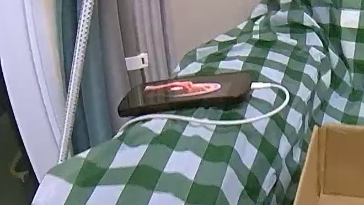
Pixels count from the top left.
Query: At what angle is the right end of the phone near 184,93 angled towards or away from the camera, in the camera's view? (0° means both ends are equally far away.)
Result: 12° towards
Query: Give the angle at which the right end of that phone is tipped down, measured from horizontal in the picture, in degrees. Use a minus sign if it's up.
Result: -8
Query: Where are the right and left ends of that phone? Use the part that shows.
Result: 252,86 and 117,104
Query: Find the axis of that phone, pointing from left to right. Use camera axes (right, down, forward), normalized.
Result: [0.97, -0.07, -0.22]
